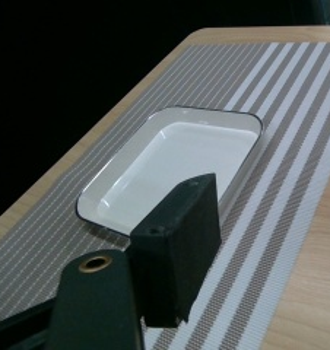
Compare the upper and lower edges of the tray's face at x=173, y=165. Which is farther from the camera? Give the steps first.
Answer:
Normal (right, down, forward): [-0.51, -0.60, -0.61]
Result: upper
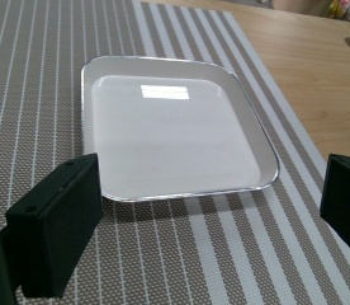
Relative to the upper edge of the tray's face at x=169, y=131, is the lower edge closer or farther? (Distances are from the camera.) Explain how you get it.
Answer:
Normal (right, down, forward): [0.20, -0.59, -0.78]
Result: closer
